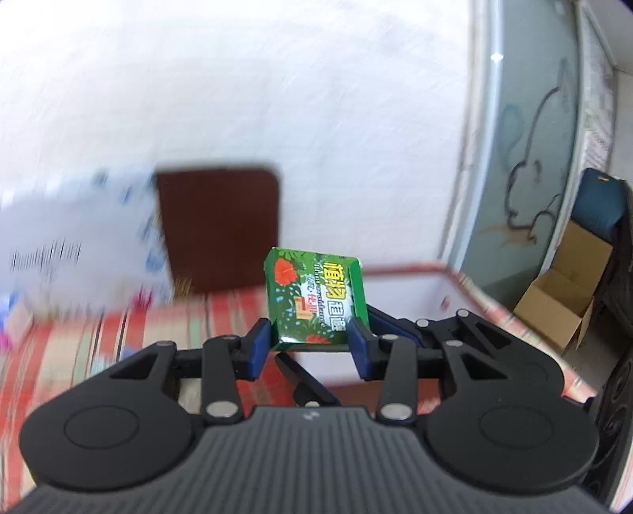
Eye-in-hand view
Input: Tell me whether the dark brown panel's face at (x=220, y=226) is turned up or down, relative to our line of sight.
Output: down
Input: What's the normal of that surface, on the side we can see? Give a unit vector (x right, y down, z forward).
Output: [0.42, 0.41, -0.81]
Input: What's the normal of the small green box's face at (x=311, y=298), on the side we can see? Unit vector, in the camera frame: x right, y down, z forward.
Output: [0.32, -0.45, -0.83]
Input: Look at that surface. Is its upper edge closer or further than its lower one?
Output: further
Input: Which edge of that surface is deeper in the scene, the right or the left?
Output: right
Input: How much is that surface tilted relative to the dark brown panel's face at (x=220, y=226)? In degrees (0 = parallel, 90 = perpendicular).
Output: 51 degrees
